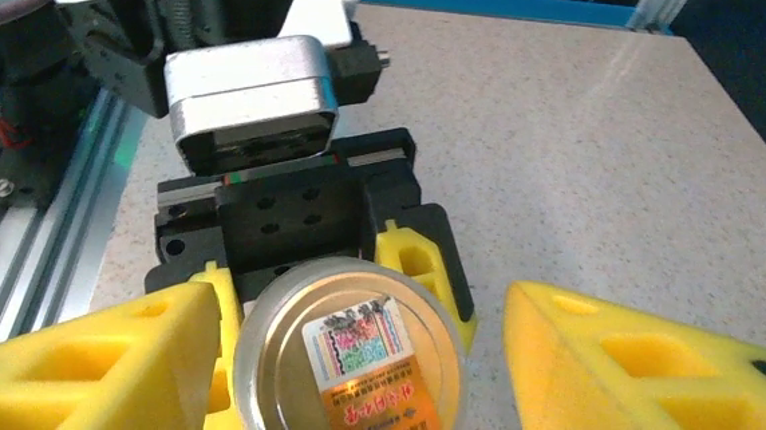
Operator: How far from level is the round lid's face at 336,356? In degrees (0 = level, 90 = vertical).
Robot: 23 deg
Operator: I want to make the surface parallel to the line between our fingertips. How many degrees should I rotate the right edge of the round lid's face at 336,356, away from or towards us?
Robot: turn it towards us by 4 deg
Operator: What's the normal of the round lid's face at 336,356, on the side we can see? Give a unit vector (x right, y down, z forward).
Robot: x=0.11, y=-0.20, z=-0.97
